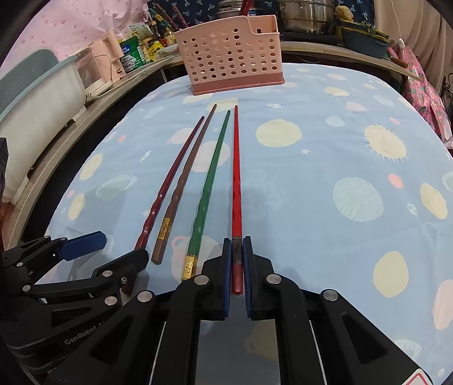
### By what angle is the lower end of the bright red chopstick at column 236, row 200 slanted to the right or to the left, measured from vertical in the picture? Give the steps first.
Ends: lower column 237, row 294; upper column 236, row 105
Result: 0 degrees

